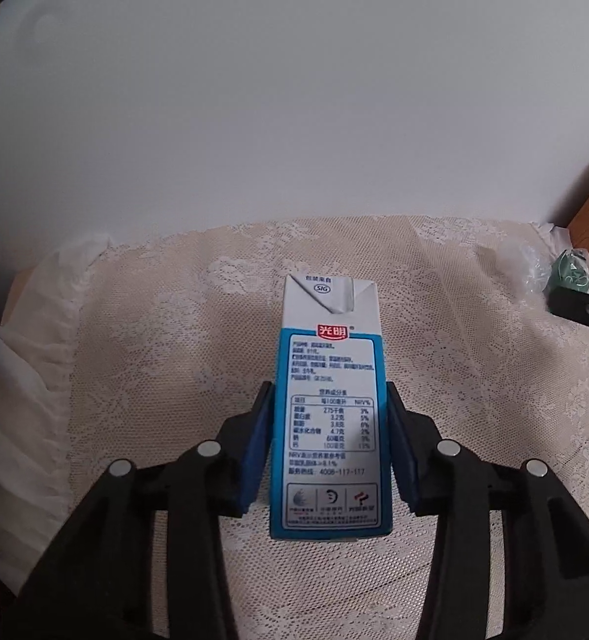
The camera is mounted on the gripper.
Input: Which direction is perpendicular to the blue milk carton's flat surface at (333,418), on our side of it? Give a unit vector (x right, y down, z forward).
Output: x=0.05, y=-0.55, z=-0.83
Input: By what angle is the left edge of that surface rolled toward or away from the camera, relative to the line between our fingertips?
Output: 7° toward
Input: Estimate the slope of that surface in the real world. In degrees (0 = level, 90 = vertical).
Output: 3°
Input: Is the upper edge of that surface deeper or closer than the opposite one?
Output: deeper
